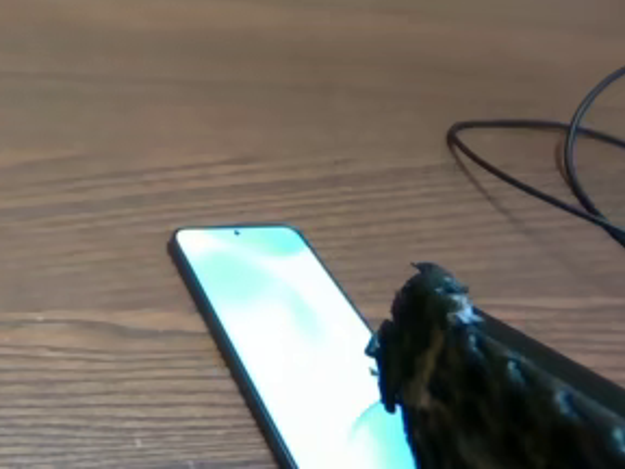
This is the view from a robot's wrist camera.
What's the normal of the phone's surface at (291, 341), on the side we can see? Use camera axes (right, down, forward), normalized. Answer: x=0.35, y=-0.73, z=-0.59
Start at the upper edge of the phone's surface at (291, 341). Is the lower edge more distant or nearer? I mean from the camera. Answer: nearer
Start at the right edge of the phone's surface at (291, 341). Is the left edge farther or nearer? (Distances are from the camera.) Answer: nearer
